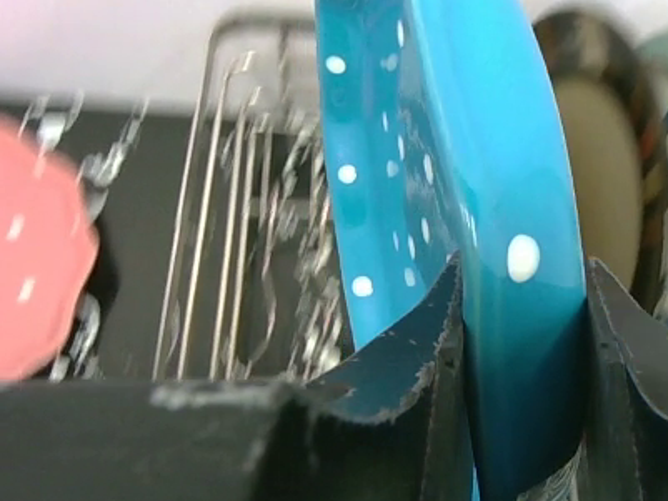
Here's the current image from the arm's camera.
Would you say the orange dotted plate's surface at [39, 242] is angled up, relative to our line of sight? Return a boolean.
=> true
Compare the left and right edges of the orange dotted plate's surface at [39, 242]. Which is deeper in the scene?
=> left
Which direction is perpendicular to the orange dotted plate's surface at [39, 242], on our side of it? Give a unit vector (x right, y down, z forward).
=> [-0.09, -0.32, -0.94]
